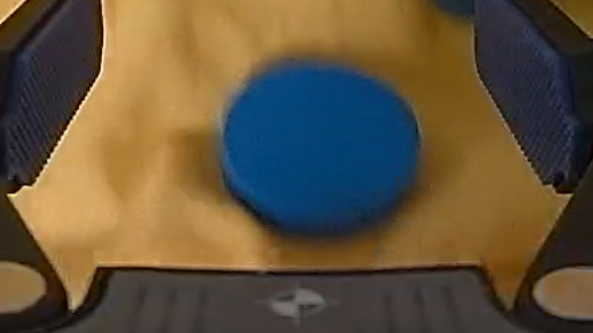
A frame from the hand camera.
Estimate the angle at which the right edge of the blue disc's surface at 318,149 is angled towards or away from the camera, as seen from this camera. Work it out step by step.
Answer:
Normal (right, down, forward): x=0.10, y=-0.45, z=-0.89
Result: Away by 7 degrees.
